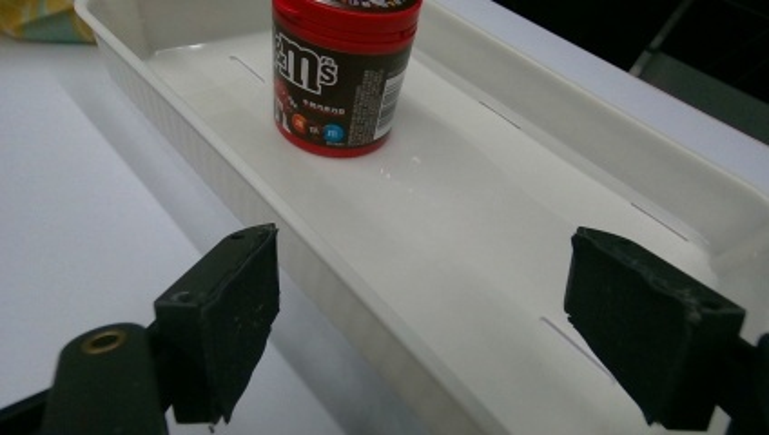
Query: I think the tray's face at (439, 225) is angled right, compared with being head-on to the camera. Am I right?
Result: Yes.
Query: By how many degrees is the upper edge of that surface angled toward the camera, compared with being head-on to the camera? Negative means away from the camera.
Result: -41
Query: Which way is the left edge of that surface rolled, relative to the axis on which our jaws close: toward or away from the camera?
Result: Toward the camera.
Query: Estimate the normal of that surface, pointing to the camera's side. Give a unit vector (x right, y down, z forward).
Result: [0.20, -0.64, -0.75]
